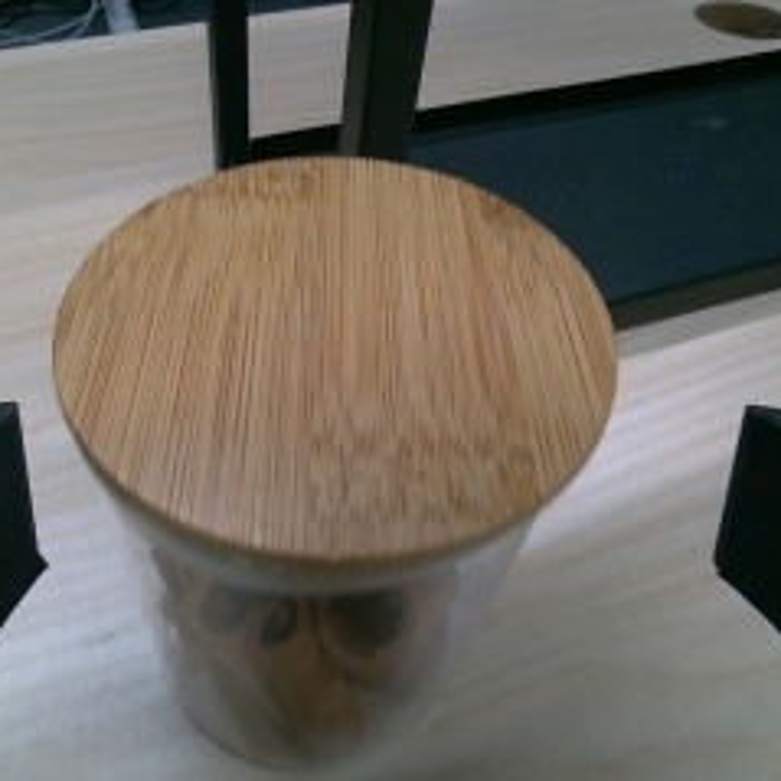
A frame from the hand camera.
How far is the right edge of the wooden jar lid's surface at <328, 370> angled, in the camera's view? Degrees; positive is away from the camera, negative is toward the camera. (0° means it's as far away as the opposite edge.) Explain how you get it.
Normal (right, down, forward): (0.09, -0.65, -0.75)
Result: 2
